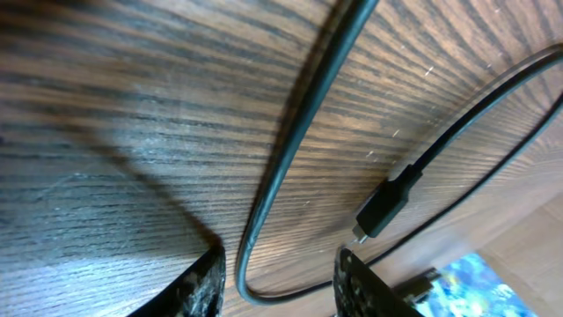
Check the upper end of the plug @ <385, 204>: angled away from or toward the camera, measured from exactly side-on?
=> Toward.
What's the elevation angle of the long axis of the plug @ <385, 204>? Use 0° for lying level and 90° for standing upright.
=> 6 deg.
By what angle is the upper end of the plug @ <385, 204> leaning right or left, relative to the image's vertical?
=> 40 deg right.
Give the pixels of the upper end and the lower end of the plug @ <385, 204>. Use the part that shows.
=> <416, 167> and <356, 239>
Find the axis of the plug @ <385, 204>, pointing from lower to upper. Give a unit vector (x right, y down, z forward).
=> [0.48, -0.80, -0.37]
